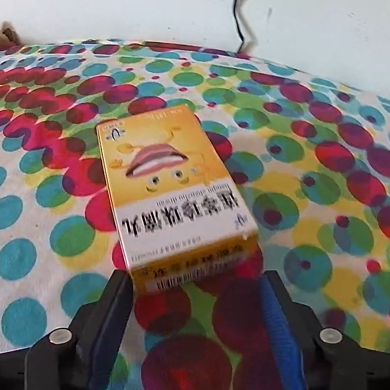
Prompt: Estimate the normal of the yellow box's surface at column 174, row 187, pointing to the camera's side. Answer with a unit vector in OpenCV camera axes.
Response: (0.00, -0.62, -0.79)

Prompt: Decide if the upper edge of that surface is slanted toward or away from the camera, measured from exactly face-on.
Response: away

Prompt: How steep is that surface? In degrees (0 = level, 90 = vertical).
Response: 0 deg

